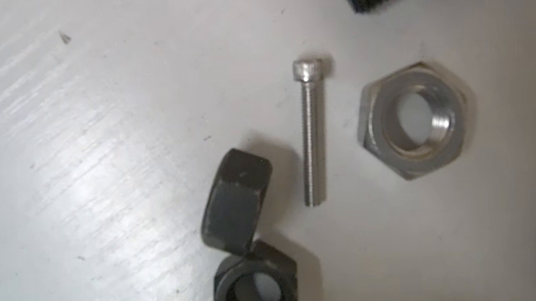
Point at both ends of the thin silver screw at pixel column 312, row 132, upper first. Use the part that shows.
column 309, row 58 and column 314, row 206
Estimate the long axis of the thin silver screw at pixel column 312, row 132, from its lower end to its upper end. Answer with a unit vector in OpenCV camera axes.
(-0.05, -0.98, -0.18)
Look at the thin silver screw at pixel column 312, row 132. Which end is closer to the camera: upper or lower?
upper
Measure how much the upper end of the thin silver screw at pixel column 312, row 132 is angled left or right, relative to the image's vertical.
left by 2°
